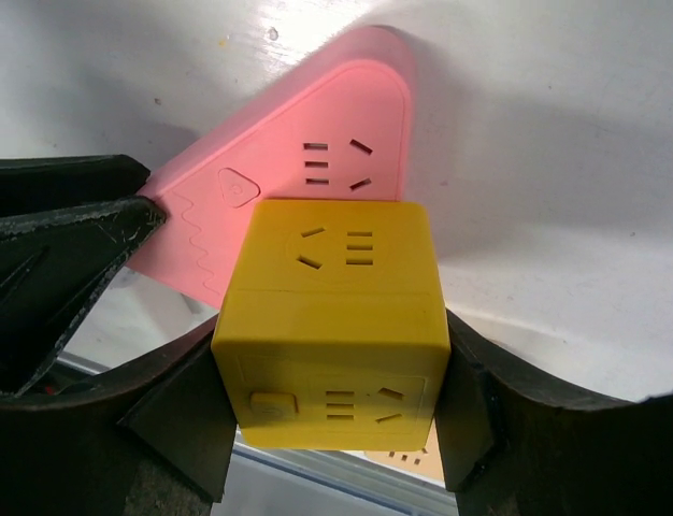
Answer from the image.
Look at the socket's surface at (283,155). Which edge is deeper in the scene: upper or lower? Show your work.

Normal (right, down, forward): x=-0.09, y=0.67, z=-0.74
Result: Lower

